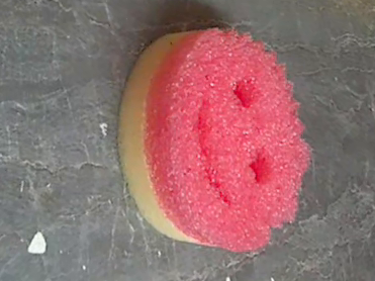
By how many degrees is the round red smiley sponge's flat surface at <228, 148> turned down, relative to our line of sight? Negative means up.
-1

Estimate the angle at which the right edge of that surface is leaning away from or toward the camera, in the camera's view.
49 degrees away from the camera.

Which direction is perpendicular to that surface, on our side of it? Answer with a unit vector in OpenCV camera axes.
x=0.71, y=-0.02, z=-0.70

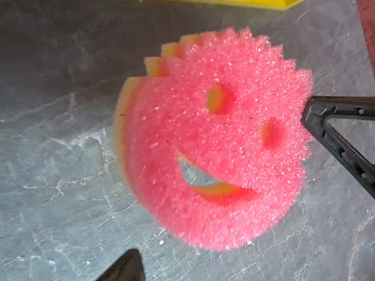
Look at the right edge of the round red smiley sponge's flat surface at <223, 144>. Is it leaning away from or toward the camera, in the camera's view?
Away from the camera.

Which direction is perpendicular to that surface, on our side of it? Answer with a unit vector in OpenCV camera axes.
x=0.36, y=0.11, z=-0.93

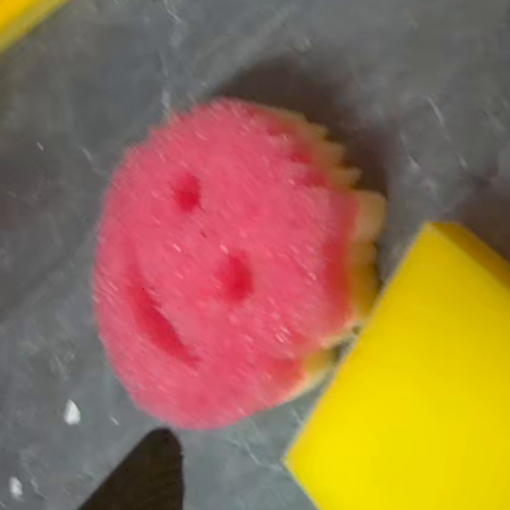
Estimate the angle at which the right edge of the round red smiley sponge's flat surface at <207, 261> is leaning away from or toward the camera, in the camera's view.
44 degrees toward the camera.

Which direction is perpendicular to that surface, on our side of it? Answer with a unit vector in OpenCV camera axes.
x=-0.65, y=0.04, z=-0.76

